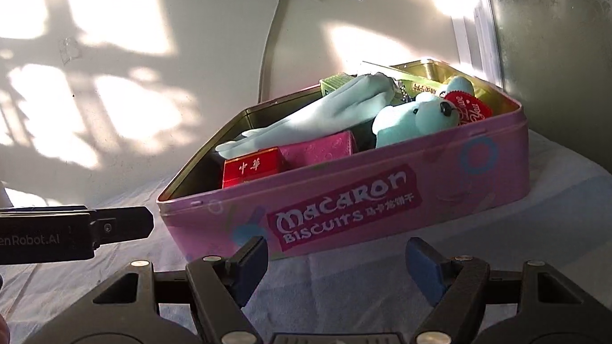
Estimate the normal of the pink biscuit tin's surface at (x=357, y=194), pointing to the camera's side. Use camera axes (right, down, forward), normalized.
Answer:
x=-0.09, y=0.44, z=-0.89
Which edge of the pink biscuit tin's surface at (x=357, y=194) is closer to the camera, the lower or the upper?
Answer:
upper
